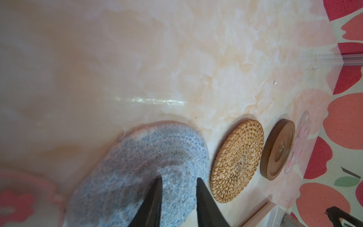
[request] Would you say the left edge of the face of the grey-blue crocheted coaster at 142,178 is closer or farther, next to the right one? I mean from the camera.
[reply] closer
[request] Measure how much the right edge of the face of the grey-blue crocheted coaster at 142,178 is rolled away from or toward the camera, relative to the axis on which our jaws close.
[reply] 33 deg away
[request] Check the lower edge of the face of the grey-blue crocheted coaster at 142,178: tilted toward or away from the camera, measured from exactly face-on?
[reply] away
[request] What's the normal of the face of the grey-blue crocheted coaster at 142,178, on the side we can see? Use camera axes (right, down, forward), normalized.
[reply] (0.56, 0.20, -0.80)
